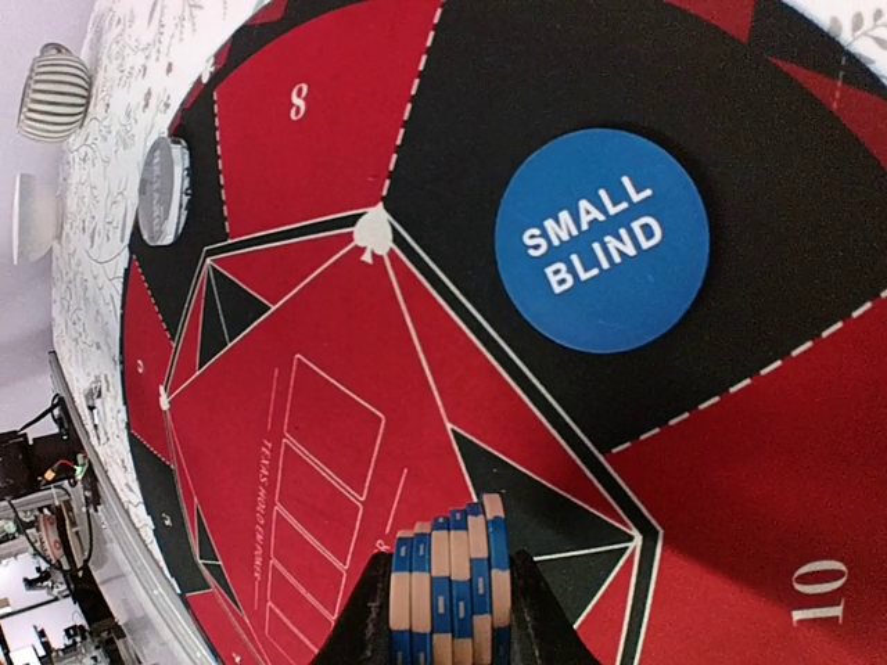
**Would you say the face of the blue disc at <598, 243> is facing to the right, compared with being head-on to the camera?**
no

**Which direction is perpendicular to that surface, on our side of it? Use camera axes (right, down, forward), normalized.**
x=-0.58, y=0.13, z=-0.81

